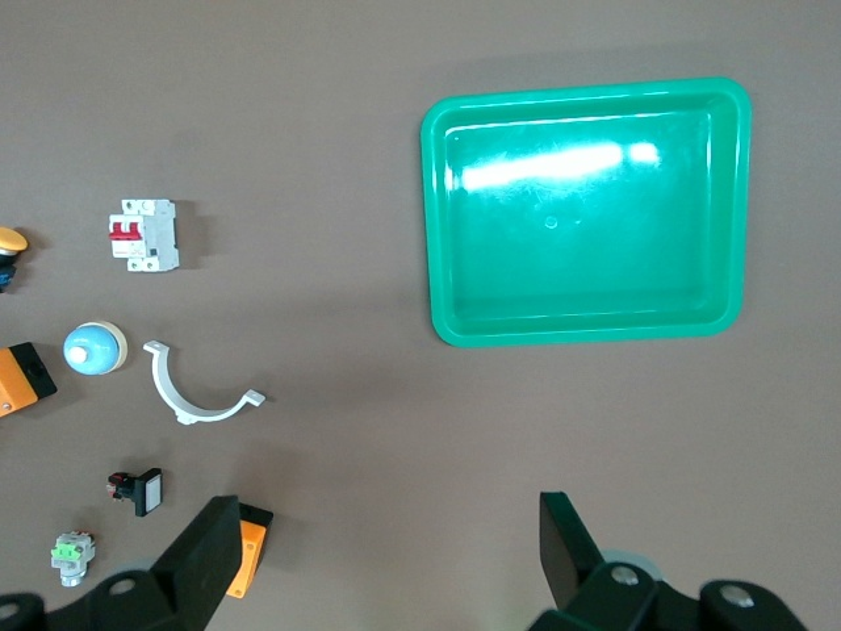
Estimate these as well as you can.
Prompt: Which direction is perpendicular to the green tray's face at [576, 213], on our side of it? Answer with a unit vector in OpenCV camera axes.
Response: x=-0.07, y=0.19, z=-0.98

